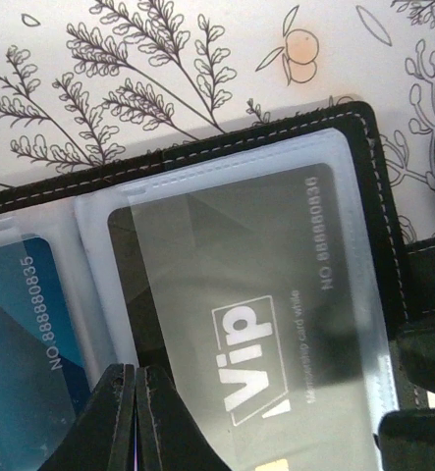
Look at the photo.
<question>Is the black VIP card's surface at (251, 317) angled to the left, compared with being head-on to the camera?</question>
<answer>no</answer>
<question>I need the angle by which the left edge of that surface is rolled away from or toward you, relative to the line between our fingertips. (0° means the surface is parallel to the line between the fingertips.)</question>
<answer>toward by 7 degrees</answer>
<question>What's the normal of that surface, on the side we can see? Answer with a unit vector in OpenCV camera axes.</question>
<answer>(0.30, 0.05, -0.95)</answer>
